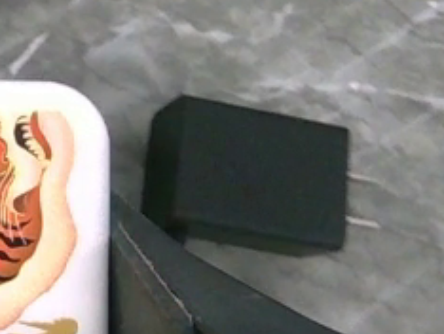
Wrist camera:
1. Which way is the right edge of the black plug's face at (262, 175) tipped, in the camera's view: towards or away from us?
away
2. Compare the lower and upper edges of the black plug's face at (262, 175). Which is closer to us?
lower
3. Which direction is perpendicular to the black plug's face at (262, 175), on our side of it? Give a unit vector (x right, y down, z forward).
x=0.42, y=-0.17, z=-0.89
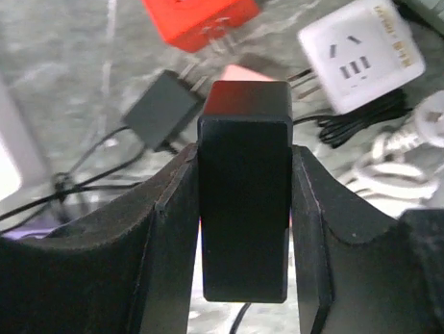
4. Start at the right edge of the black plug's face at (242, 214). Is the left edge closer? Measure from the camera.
no
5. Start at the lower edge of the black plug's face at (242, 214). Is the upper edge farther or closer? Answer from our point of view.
closer
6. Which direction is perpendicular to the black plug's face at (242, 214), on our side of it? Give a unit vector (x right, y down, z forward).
x=-0.17, y=0.39, z=-0.90
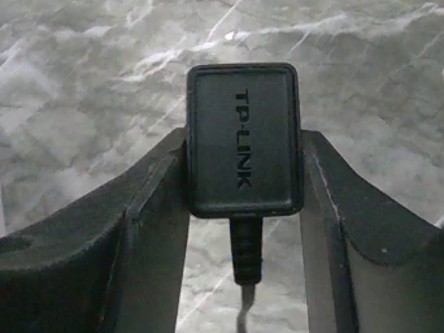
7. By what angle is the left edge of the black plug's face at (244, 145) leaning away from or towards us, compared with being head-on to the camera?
1° away
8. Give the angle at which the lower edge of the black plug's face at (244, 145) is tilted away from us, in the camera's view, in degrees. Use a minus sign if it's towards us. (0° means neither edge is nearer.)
-3
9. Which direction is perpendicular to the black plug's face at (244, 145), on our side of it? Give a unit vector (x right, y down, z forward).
x=-0.06, y=-0.01, z=-1.00
